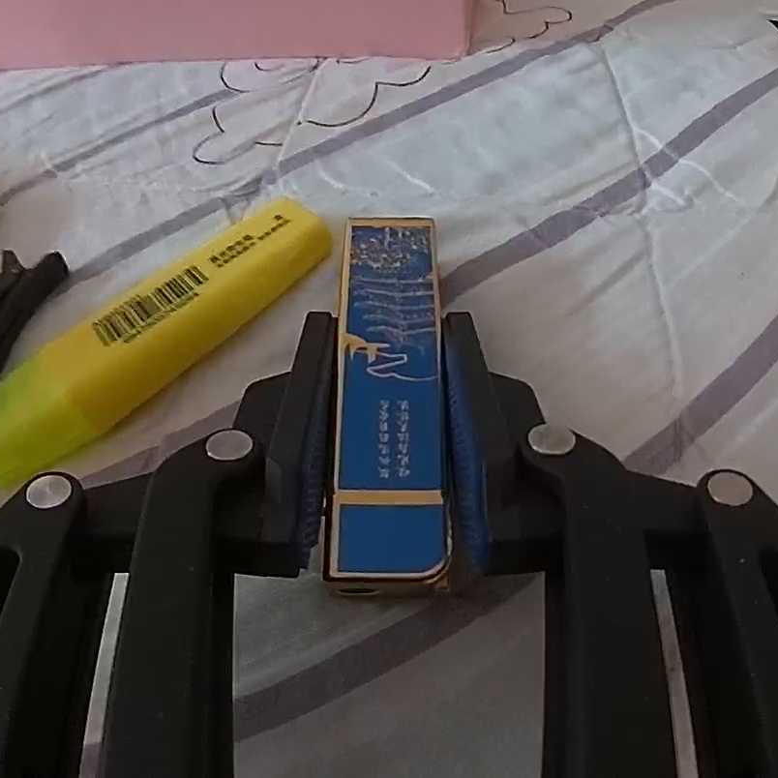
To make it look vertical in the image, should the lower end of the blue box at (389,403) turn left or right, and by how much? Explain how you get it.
Ends: lower (386,586); upper (391,218)
Result: turn it 1° right
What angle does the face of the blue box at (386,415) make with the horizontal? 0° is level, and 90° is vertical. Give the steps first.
Normal (right, down, forward): x=0.03, y=-0.58, z=-0.82
Up: x=-0.10, y=-0.49, z=-0.87
Result: 9°
